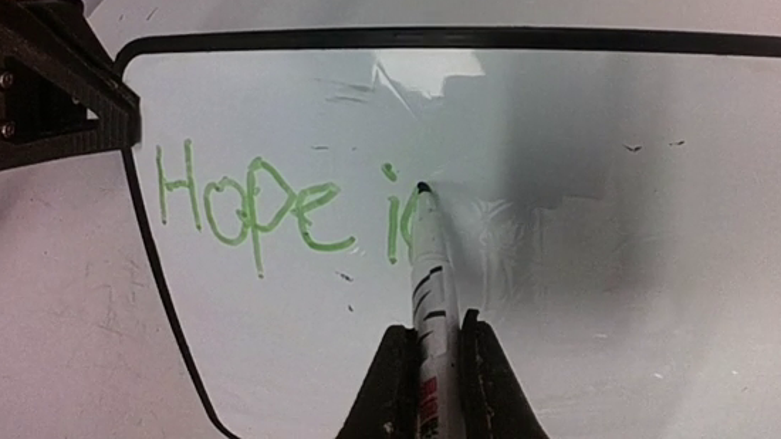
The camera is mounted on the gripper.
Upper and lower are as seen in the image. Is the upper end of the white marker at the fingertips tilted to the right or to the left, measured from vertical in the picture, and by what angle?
3° to the left

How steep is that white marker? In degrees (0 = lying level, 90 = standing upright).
36°

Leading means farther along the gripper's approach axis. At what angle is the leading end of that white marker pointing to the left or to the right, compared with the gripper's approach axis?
2° to the left

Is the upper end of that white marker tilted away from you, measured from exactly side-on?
yes

